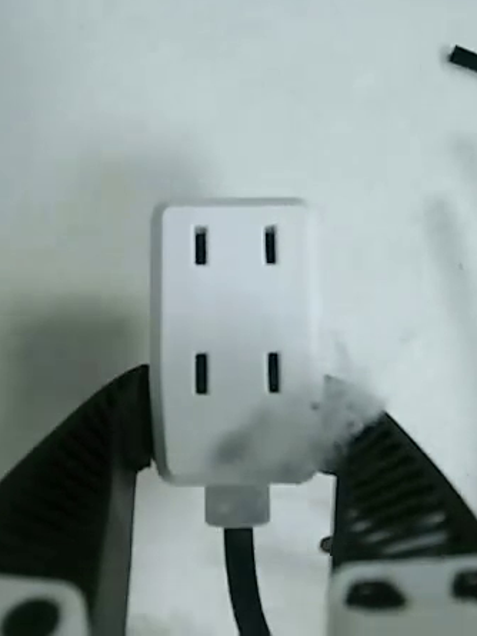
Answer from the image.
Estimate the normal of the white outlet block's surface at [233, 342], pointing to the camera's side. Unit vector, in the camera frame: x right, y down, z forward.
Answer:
(-0.01, -0.04, -1.00)
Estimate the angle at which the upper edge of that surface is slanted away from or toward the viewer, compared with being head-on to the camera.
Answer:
0 degrees
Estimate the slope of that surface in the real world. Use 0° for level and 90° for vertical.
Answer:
9 degrees
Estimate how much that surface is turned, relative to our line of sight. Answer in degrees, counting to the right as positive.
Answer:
-1
